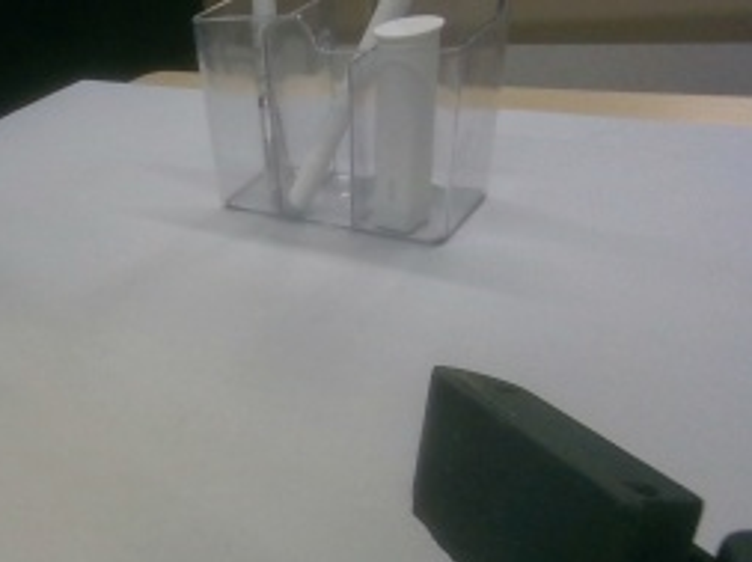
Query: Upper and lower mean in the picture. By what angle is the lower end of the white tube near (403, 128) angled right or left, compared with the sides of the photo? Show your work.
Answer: Ends: lower (398, 230); upper (409, 18)
Result: left by 3 degrees
